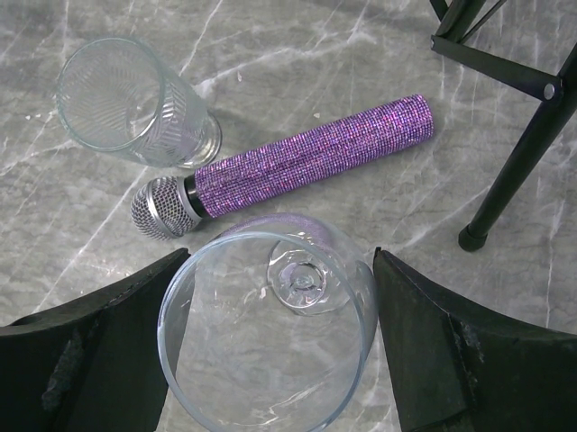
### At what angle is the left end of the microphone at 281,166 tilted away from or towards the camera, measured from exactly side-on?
3 degrees away from the camera

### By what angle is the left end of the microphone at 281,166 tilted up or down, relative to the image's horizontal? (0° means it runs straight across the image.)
20 degrees down

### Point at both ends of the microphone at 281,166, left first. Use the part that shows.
133,220 and 431,112

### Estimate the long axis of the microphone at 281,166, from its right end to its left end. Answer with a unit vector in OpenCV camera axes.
x=-0.94, y=0.33, z=0.07

